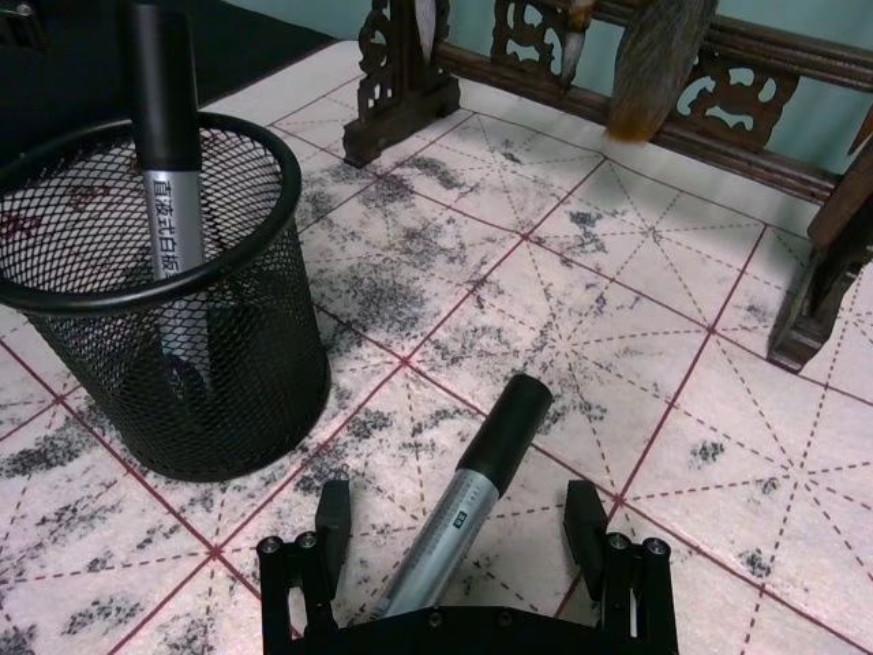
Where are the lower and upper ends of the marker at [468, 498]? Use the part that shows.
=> [392, 630] and [537, 380]
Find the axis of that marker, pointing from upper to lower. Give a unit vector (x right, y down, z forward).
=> (-0.51, 0.66, -0.55)
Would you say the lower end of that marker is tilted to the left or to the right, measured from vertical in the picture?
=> To the left
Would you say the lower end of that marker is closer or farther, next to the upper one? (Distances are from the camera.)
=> Closer
